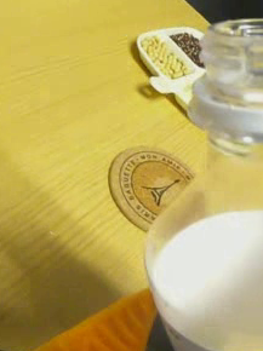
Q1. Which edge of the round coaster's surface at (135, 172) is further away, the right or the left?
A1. The right edge

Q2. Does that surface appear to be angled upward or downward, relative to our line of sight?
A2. Up

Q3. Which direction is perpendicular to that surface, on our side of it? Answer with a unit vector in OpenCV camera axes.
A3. (0.35, -0.52, -0.78)

